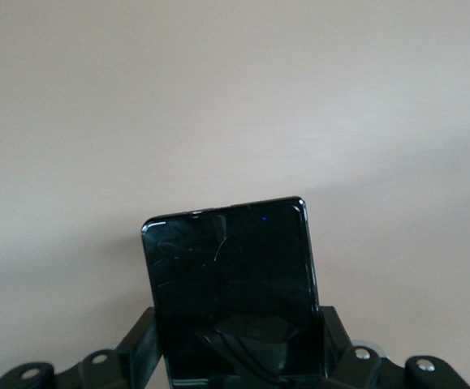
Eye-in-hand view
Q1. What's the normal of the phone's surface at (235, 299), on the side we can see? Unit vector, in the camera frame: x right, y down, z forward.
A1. [-0.13, 0.07, -0.99]

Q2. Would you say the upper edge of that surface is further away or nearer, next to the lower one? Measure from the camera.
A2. Nearer

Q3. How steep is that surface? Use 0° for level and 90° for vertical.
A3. 11°

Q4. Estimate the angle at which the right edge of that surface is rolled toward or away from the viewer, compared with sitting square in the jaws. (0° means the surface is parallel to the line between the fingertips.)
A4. Toward by 3°

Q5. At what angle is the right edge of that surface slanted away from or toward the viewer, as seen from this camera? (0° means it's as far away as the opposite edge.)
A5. Toward by 8°

